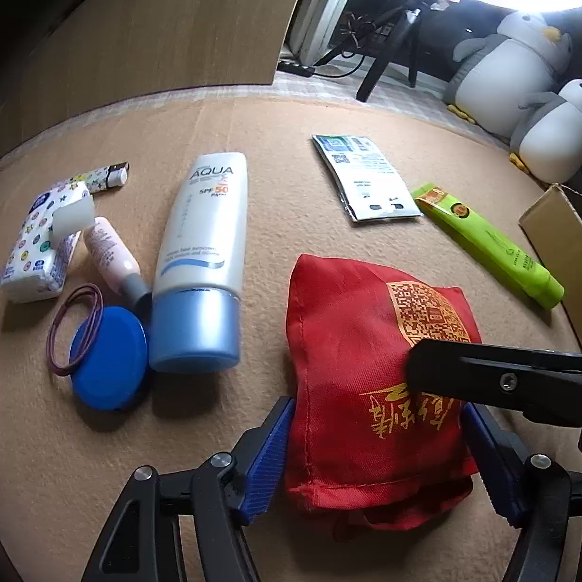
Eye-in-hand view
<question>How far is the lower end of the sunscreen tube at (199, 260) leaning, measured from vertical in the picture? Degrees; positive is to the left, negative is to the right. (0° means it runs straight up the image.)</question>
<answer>7</answer>
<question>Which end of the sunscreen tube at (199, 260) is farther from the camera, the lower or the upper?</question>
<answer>Upper.</answer>
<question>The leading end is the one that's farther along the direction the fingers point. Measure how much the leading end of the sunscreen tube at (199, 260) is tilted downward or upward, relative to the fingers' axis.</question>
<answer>Up by 53°.</answer>
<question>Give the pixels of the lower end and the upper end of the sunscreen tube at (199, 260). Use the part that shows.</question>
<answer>(195, 372) and (222, 149)</answer>
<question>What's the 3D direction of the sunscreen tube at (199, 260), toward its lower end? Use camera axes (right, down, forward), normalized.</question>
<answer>[0.09, 0.86, -0.51]</answer>
